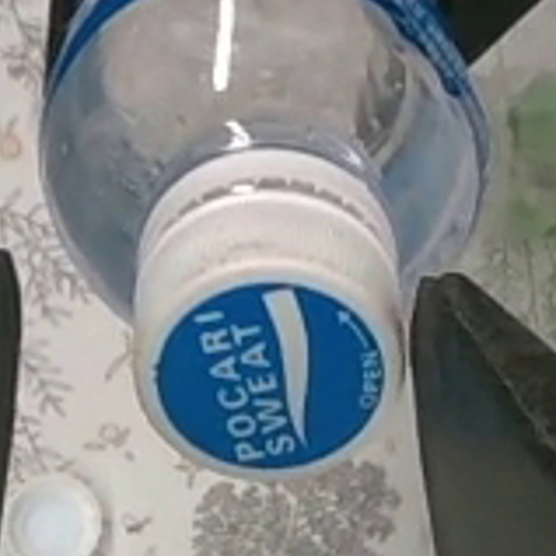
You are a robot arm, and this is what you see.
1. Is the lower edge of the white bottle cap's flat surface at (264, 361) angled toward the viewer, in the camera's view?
no
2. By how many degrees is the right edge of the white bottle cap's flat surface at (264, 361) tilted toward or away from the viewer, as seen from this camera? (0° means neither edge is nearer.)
2 deg away
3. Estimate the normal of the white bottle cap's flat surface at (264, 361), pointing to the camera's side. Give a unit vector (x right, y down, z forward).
[0.04, 0.52, -0.85]
